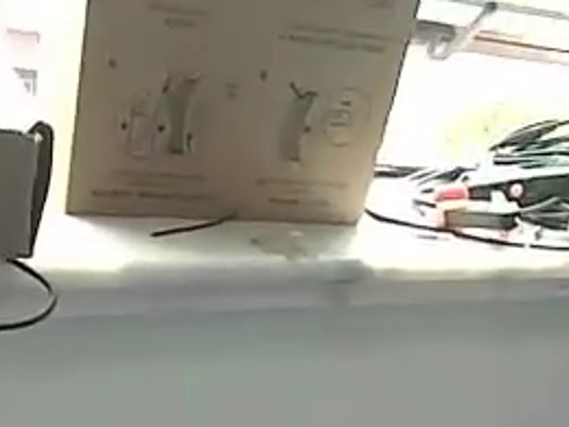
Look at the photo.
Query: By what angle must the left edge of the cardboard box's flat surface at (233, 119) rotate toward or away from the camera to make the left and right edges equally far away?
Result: turn it away from the camera by 27 degrees
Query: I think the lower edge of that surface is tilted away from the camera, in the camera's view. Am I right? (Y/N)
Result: Y
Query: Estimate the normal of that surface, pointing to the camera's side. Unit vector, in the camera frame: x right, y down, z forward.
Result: x=0.47, y=0.35, z=-0.81
